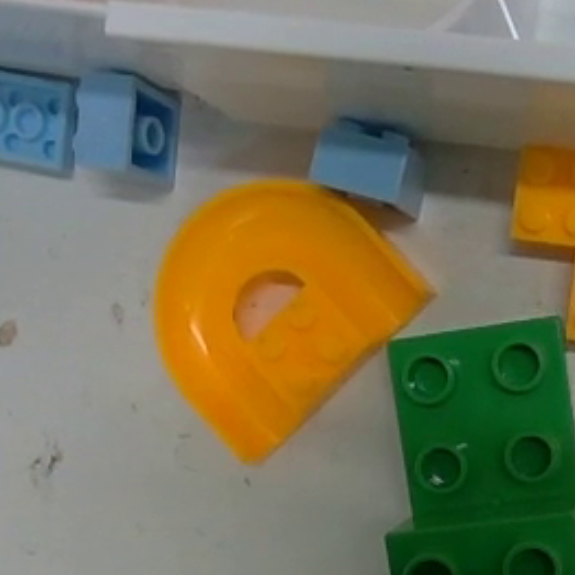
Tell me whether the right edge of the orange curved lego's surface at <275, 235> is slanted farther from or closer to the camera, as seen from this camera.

closer to the camera

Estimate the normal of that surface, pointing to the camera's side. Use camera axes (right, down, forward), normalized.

(-0.40, -0.05, -0.92)

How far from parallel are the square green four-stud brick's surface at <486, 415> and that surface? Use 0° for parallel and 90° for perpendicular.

6°

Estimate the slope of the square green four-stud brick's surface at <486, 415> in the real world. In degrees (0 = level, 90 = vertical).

4°

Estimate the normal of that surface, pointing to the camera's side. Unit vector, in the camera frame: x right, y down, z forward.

(-0.32, -0.12, -0.94)

